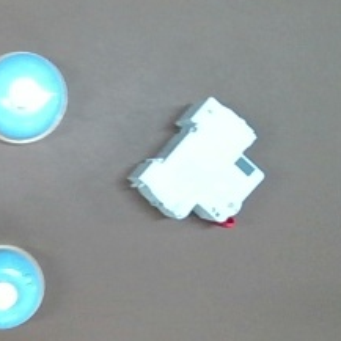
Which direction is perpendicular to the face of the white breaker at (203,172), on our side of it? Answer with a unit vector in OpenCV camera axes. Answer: (0.28, 0.01, -0.96)
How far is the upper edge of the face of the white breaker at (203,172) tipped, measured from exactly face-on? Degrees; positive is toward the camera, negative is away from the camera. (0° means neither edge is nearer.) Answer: 1
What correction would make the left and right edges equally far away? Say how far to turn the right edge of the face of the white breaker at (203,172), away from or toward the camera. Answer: Turn it toward the camera by 19 degrees.
